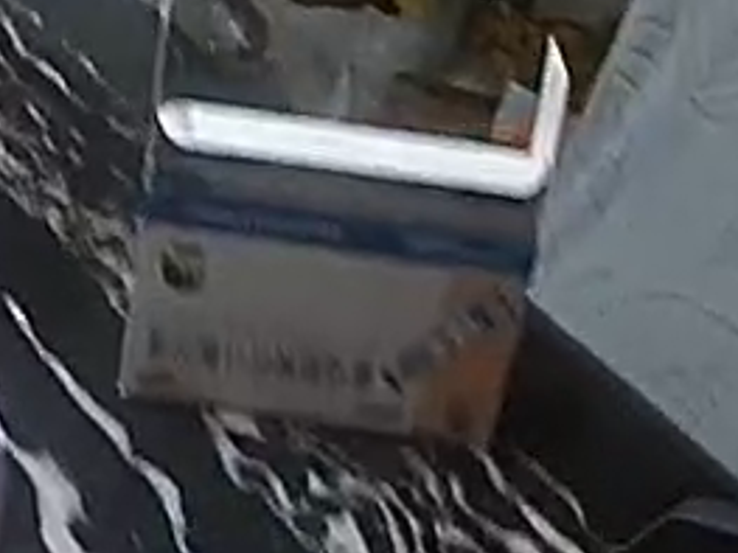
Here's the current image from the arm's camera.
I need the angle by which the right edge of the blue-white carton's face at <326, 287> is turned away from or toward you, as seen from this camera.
1° away
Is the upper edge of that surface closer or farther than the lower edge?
closer
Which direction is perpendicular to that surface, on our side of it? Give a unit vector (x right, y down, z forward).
x=0.03, y=0.48, z=-0.88
